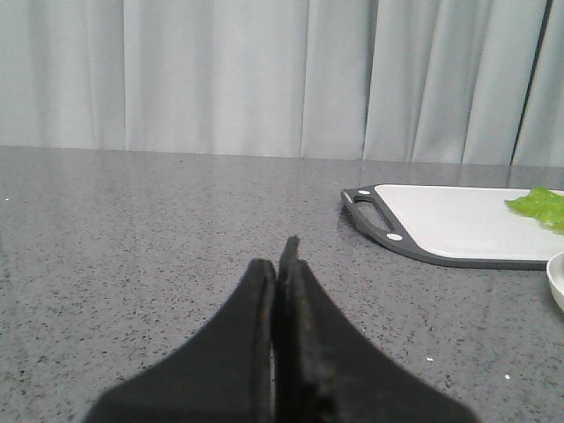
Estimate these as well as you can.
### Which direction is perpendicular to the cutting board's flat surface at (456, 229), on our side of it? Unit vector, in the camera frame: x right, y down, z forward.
x=0.05, y=-0.94, z=-0.33

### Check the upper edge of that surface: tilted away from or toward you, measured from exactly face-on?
Away

